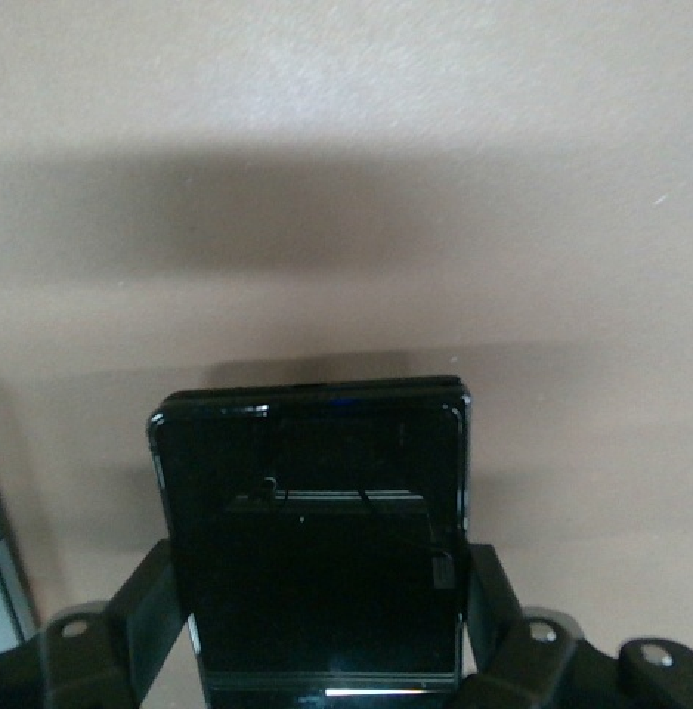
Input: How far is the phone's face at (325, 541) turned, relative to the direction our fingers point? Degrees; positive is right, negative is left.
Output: -1
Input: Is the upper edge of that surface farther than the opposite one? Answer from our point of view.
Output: no
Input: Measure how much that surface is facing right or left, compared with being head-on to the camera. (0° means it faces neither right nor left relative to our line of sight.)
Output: left by 5 degrees
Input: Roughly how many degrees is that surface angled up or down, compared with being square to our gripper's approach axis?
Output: down by 11 degrees
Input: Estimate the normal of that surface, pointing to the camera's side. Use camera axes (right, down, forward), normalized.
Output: [-0.04, 0.30, -0.95]
